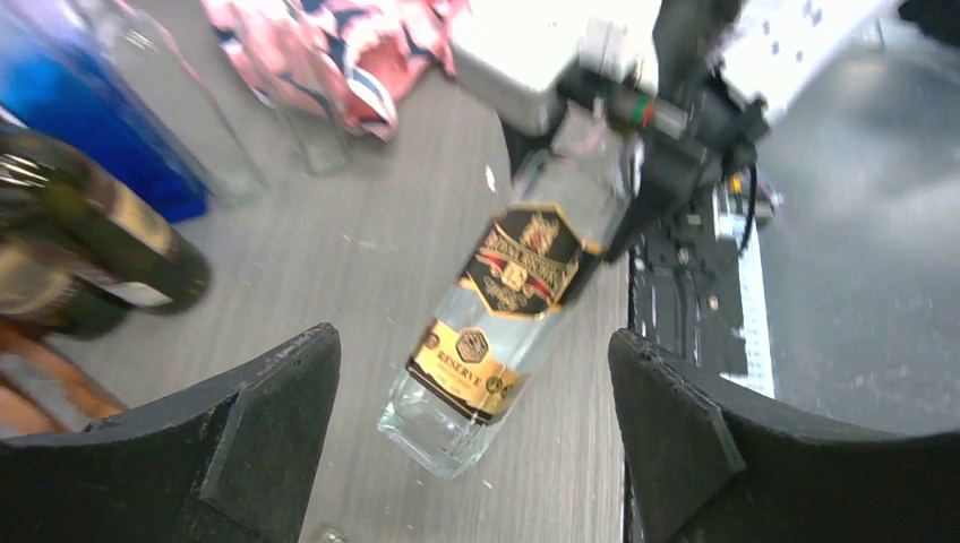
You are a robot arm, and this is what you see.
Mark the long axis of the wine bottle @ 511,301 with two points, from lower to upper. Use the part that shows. 415,461 and 607,142
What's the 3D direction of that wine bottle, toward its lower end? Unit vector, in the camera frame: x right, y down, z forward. x=-0.51, y=0.86, z=0.07
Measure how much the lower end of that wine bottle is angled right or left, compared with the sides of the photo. left by 31 degrees
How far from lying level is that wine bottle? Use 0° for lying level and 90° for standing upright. 24 degrees
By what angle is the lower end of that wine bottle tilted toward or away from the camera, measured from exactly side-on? away from the camera by 6 degrees
